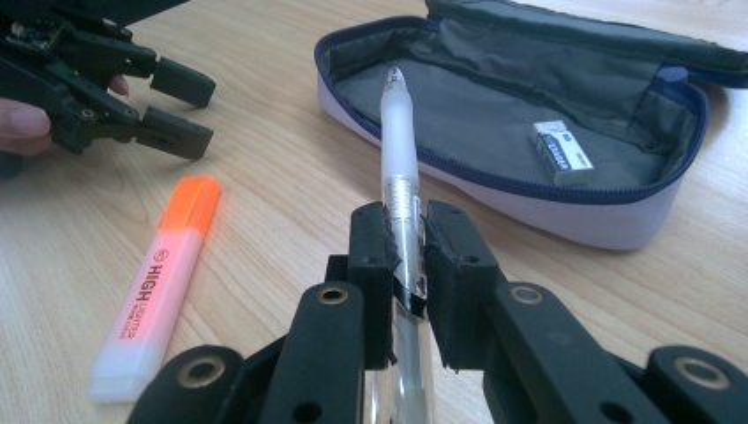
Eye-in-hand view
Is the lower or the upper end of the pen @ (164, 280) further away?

Upper.

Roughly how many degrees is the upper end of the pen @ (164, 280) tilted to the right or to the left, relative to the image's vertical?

Right by 22°.

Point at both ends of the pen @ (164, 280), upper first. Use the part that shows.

(205, 175) and (114, 404)

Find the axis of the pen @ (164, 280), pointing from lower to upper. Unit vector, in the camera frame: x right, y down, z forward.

(-0.01, -0.76, 0.65)

